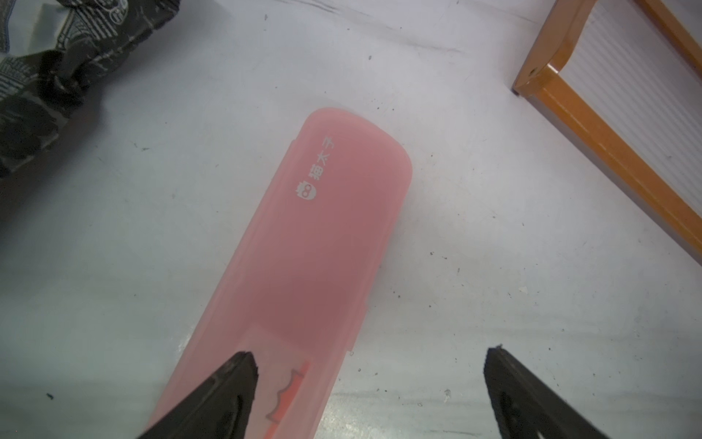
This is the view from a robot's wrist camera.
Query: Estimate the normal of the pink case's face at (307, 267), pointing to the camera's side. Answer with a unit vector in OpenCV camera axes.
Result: [0.22, -0.11, -0.97]
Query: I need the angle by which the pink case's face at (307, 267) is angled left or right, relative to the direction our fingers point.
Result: 18° right
